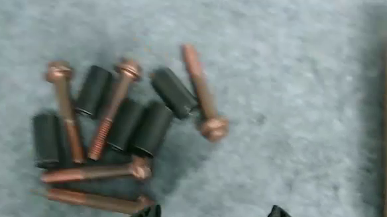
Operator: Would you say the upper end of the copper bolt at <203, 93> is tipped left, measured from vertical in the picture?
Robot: Yep.
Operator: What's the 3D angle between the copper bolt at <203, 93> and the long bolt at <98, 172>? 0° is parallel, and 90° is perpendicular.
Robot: 78 deg.
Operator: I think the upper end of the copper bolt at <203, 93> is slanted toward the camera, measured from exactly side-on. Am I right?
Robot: Nope.
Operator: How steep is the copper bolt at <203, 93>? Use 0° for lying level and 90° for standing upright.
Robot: 6 deg.
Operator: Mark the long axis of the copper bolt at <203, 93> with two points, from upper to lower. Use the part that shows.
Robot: <186, 43> and <219, 140>
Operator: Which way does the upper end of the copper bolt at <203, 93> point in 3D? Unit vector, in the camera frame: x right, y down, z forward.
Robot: (-0.28, -0.84, 0.47)
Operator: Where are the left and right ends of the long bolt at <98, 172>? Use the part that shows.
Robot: <40, 178> and <151, 168>
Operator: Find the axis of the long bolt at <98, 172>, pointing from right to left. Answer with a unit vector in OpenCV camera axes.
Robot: (-0.99, 0.10, 0.04)
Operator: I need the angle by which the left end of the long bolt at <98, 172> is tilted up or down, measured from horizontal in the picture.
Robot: Down by 5 deg.
